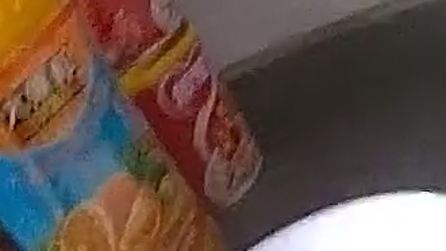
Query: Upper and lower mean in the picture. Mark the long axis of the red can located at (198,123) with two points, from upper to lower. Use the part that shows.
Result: (153,51) and (245,195)
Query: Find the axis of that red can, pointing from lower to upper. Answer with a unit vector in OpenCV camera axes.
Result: (-0.54, -0.76, -0.36)
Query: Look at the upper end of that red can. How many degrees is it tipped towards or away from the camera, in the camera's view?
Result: 20° towards the camera
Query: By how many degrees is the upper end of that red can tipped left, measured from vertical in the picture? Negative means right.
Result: 33
